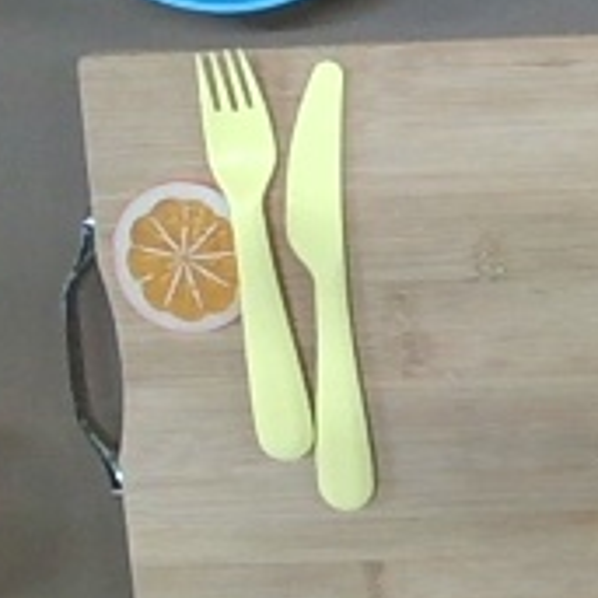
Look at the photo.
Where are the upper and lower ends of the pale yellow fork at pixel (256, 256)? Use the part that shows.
(226, 51) and (286, 461)

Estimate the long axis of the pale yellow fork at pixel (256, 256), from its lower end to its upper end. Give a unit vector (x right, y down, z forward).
(-0.14, -0.97, -0.18)

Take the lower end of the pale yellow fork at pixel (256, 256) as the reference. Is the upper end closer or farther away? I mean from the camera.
closer

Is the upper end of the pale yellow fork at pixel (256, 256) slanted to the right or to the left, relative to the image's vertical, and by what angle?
8° left

